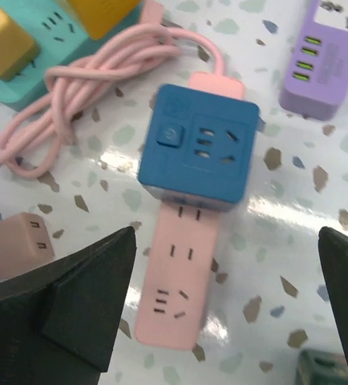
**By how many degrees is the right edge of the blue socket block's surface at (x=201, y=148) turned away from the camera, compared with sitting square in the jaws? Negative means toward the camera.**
3

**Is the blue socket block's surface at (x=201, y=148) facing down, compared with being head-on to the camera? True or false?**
false

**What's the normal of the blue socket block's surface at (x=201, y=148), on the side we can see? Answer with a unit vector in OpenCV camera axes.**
[-0.11, -0.15, -0.98]

